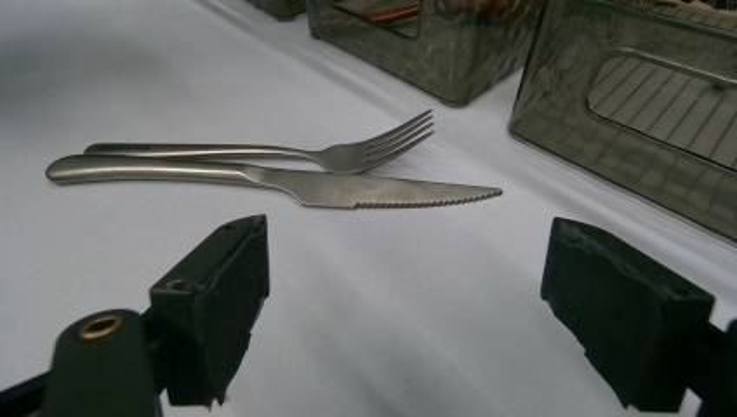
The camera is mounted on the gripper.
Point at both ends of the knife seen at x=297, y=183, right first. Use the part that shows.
x=500, y=203 and x=46, y=158
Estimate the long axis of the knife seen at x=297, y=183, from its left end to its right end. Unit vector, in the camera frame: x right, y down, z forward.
x=0.99, y=0.10, z=-0.10
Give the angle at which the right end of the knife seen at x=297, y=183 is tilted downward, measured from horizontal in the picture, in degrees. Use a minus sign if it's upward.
6
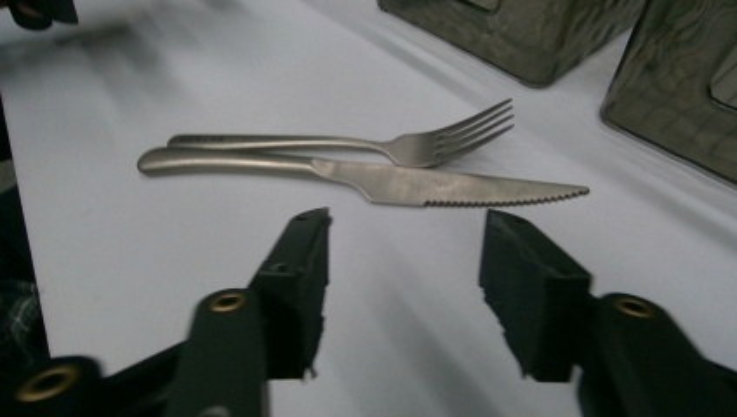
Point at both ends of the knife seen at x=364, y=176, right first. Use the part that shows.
x=586, y=204 and x=138, y=149
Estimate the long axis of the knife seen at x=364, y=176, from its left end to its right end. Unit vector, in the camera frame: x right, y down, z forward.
x=0.96, y=0.14, z=-0.25
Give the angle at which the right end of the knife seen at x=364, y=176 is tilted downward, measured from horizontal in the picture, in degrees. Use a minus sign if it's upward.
7
